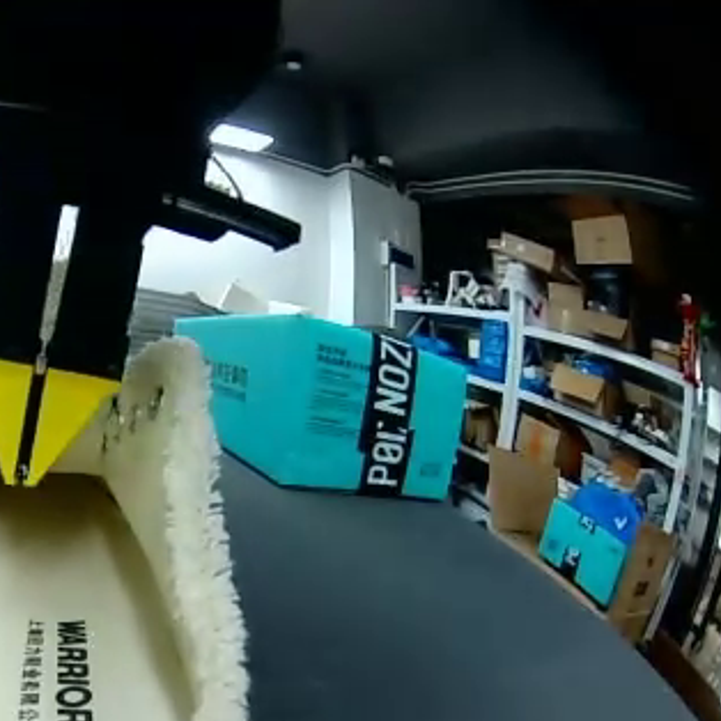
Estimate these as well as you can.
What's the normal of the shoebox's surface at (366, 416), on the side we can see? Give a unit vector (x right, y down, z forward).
x=0.61, y=0.10, z=-0.79
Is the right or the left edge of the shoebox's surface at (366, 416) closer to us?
the left edge
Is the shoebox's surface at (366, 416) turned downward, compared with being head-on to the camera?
yes
